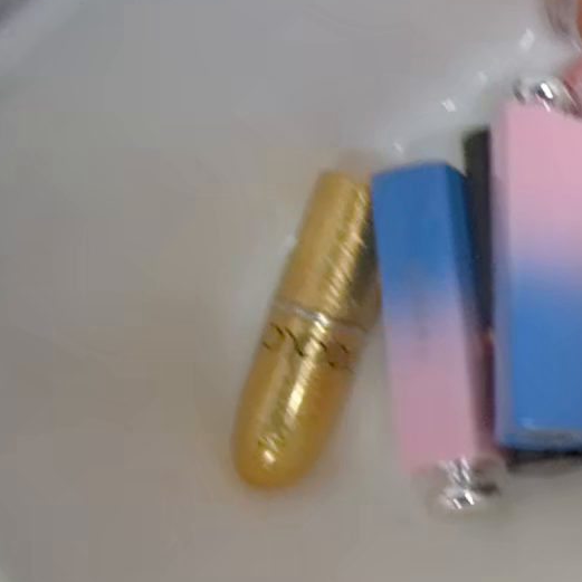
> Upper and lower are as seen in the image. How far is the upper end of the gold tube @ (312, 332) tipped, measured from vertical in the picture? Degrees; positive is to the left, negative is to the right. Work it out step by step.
Ends: upper (357, 179); lower (265, 488)
Result: -17
